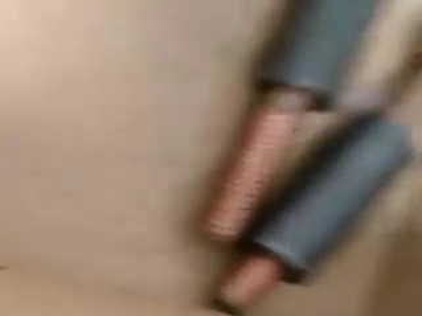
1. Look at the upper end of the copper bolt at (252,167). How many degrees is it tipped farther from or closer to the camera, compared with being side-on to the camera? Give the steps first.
Ends: upper (292,87); lower (216,240)
Axis, lower to upper (right, down, forward): x=0.39, y=-0.92, z=0.08
Result: 5 degrees farther from the camera
